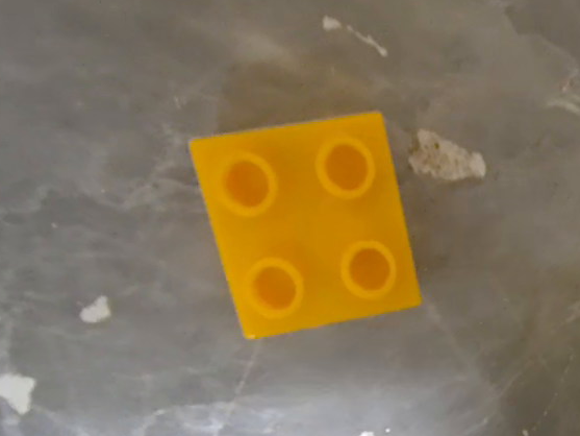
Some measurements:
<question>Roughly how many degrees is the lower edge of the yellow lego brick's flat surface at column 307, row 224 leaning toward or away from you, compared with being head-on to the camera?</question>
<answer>away from me by 2°</answer>
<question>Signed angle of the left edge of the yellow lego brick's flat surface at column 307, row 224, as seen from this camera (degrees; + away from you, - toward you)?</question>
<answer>4</answer>
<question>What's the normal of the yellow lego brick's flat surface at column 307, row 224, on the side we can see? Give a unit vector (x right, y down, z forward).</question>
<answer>[-0.09, 0.03, -1.00]</answer>
